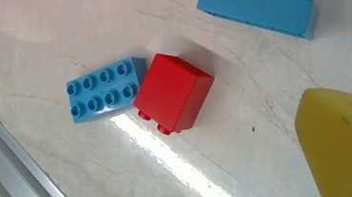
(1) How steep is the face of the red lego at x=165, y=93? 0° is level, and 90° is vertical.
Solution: 1 degree.
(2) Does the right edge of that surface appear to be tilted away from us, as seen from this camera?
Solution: No.
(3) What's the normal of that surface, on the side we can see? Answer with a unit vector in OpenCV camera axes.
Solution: (-0.40, 0.03, -0.91)
